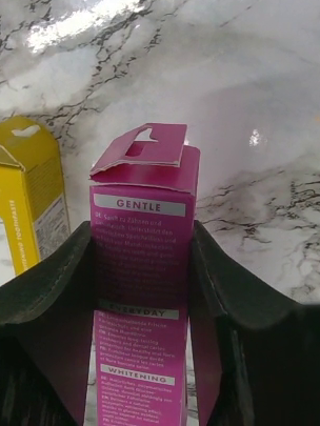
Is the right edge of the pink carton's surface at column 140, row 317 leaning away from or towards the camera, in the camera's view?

towards

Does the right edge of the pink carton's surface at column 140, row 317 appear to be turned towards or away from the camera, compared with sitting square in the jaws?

towards

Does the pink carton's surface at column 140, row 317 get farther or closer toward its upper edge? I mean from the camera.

closer

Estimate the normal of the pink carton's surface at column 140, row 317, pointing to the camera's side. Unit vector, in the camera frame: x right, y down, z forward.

x=-0.19, y=0.46, z=-0.87

